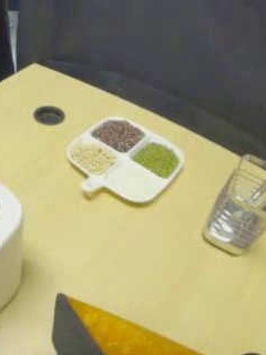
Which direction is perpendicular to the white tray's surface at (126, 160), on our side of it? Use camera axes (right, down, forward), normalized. [0.23, -0.62, -0.75]
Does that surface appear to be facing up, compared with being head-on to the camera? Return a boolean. true
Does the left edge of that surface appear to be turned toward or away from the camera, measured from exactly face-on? toward the camera
